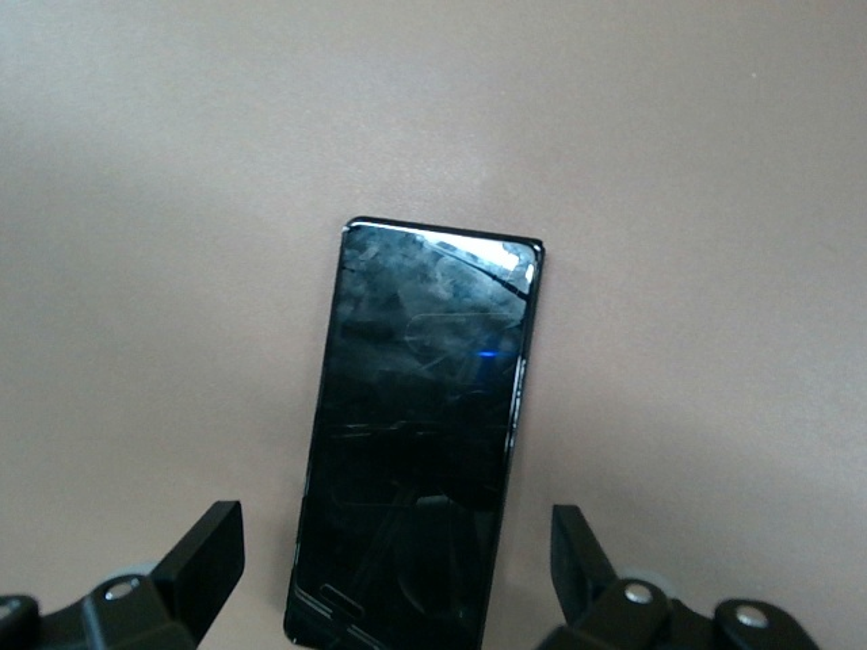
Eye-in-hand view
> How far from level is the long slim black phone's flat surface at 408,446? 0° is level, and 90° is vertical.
1°
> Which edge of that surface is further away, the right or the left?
The left edge
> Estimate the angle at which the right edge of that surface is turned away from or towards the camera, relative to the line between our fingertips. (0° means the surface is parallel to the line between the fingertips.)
7° towards the camera
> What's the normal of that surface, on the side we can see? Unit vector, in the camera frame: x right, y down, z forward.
(-0.13, 0.00, -0.99)
